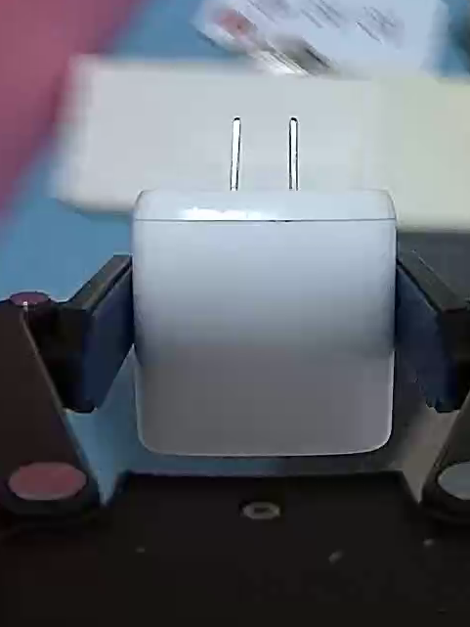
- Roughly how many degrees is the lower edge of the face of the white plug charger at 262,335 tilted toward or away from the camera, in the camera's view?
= 17 deg away.
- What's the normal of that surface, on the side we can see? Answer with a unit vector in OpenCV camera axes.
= [-0.02, 0.27, -0.96]
